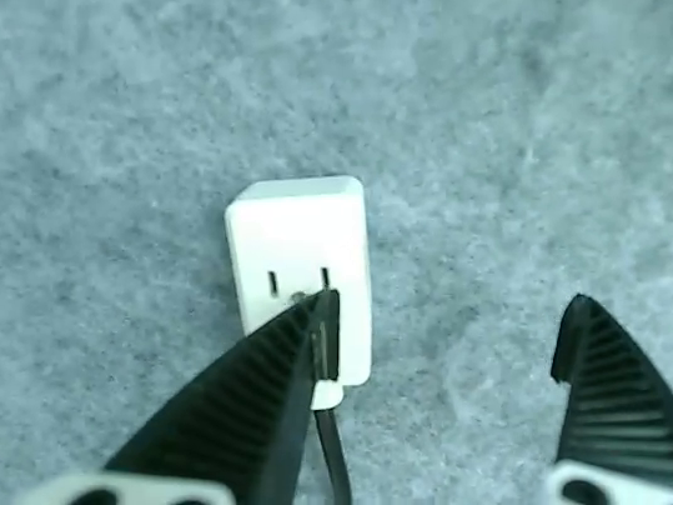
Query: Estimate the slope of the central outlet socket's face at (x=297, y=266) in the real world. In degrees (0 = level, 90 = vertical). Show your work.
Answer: Normal (right, down, forward): [-0.07, 0.44, -0.90]
Up: [-0.06, 0.41, -0.91]
Result: 2°
